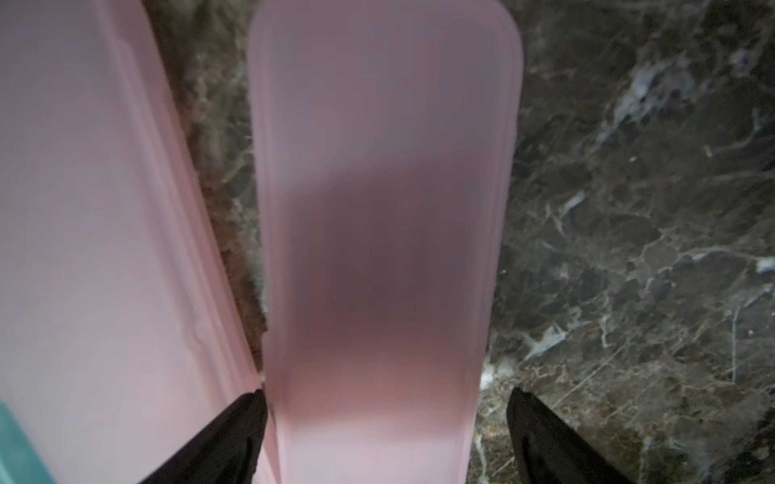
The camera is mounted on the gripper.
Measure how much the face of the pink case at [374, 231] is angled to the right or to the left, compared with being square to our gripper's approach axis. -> right by 4 degrees
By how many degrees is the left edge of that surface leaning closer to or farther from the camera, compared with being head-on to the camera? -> closer by 1 degree
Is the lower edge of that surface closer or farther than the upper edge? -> farther
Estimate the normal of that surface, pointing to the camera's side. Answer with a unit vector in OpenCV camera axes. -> [0.07, 0.25, -0.97]
